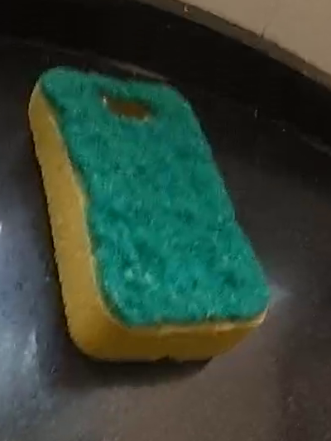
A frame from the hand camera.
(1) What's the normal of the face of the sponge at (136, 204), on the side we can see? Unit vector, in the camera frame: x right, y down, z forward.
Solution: x=0.47, y=-0.58, z=-0.66
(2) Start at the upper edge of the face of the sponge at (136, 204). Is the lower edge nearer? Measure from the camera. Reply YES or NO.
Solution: YES
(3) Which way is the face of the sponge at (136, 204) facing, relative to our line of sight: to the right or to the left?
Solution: To the right
